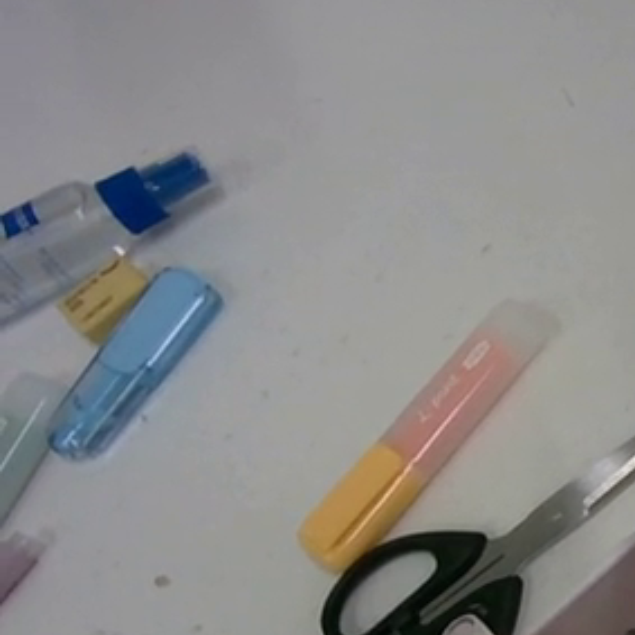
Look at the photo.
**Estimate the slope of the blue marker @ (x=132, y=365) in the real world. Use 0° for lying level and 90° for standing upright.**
3°.

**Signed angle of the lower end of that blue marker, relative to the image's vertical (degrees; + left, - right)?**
38

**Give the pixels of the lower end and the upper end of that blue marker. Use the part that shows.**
(x=62, y=455) and (x=199, y=278)

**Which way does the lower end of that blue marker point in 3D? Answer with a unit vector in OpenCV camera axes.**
(-0.57, 0.80, -0.19)

